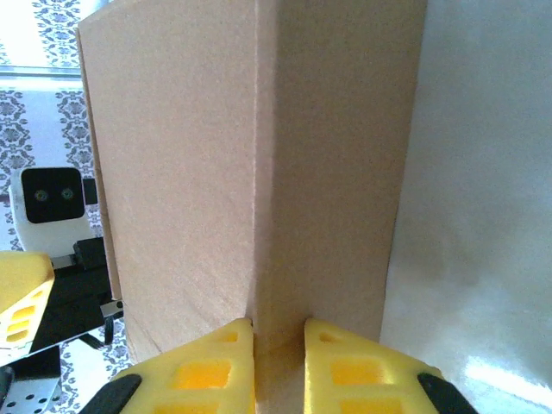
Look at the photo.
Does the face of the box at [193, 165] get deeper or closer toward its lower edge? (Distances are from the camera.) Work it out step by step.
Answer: Normal (right, down, forward): [-0.77, 0.20, -0.60]
Result: Deeper
